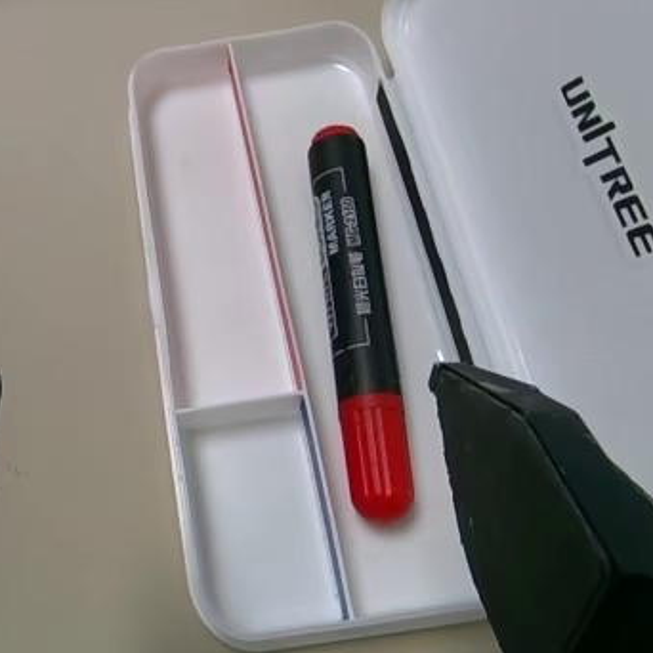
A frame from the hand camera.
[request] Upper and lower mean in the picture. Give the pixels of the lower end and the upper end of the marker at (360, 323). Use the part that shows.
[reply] (385, 520) and (333, 126)
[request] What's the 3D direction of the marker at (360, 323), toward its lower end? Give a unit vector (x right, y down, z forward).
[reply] (0.10, 0.91, -0.40)
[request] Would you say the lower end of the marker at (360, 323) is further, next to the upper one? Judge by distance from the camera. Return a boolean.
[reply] False
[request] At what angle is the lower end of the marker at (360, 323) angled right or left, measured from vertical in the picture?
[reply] 7 degrees right
